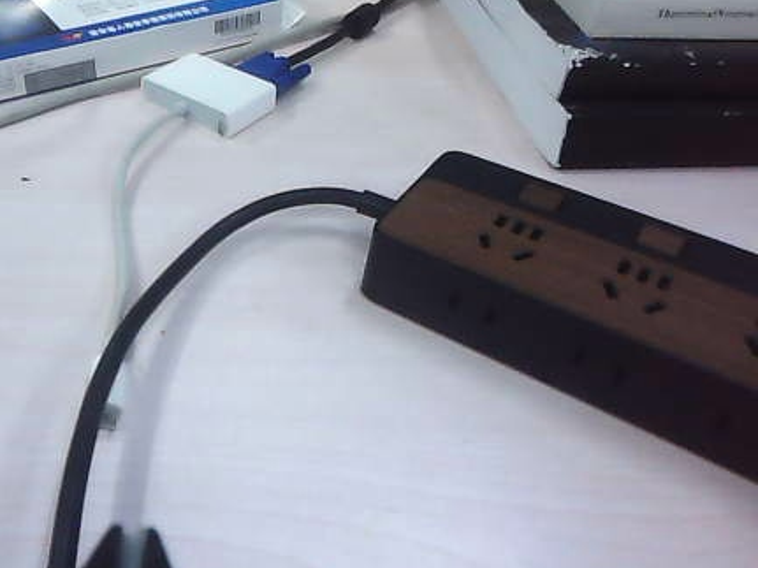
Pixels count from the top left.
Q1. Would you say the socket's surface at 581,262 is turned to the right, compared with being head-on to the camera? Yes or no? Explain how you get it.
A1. Normal (right, down, forward): (0.13, -0.73, -0.67)
Result: Yes

